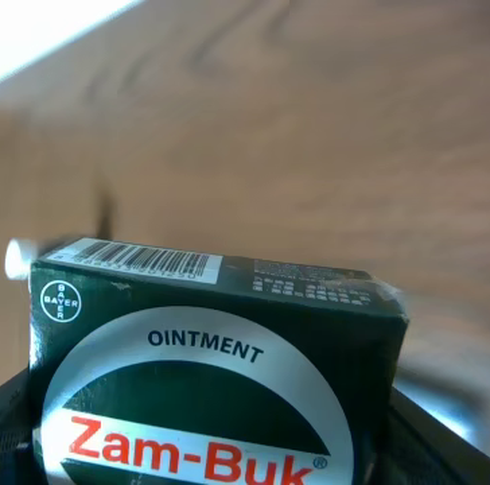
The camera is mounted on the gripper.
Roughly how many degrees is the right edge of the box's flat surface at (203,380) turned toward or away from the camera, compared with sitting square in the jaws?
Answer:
6 degrees toward the camera
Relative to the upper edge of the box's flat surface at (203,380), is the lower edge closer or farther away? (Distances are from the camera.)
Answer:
Farther away
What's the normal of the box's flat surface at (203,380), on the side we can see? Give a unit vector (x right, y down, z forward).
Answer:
(0.00, 0.14, -0.99)
